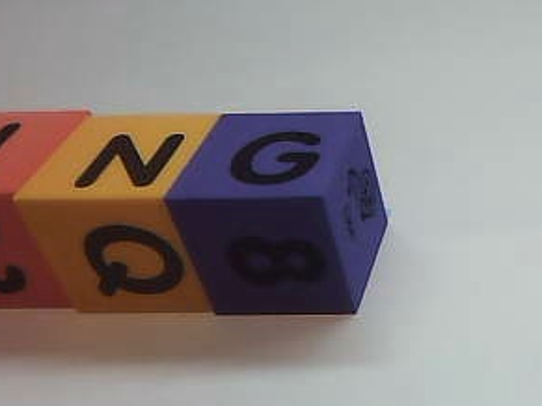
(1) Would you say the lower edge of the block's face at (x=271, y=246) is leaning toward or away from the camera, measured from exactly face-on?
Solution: away from the camera
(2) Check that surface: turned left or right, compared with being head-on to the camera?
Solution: left
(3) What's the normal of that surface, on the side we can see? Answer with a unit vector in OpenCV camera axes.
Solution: x=-0.30, y=0.60, z=-0.74
